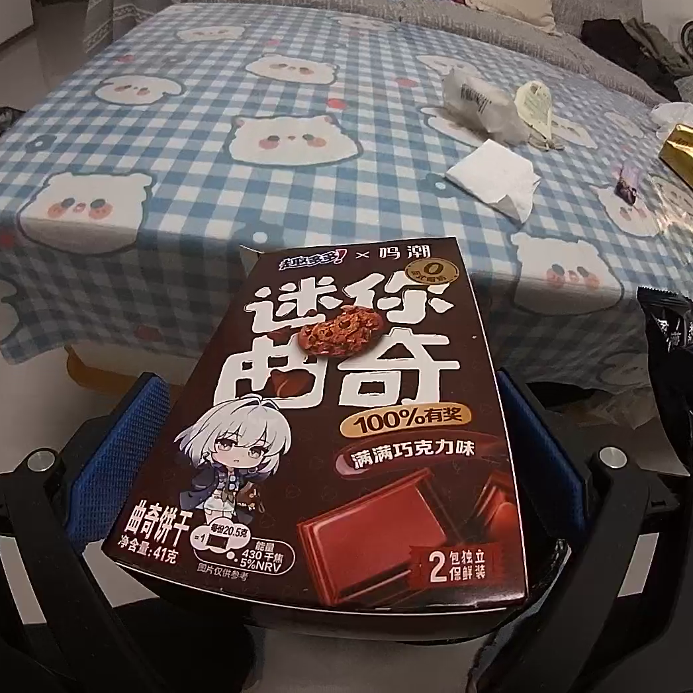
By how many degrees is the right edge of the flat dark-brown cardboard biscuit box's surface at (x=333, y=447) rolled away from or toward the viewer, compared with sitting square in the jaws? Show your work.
Normal (right, down, forward): (-0.07, -0.77, -0.63)
Line between the fingertips: (1.00, 0.00, 0.07)
Result: 6° toward
